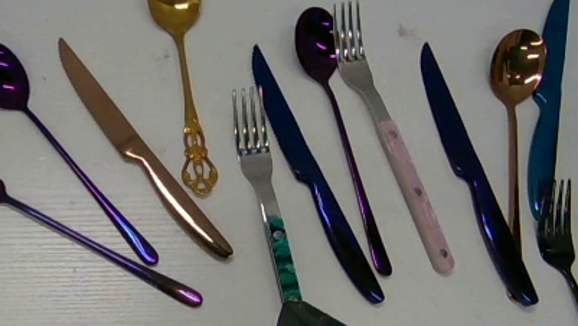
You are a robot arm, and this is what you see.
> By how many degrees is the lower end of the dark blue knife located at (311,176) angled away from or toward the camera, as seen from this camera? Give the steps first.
Ends: lower (373,304); upper (248,50)
Axis, upper to lower (right, down, forward): x=0.41, y=0.85, z=-0.33
Result: Toward the camera by 18 deg.
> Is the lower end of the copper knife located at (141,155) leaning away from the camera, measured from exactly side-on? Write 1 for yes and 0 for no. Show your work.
Ends: lower (225,259); upper (52,46)
Axis, upper to lower (right, down, forward): x=0.65, y=0.73, z=-0.21
Result: 0
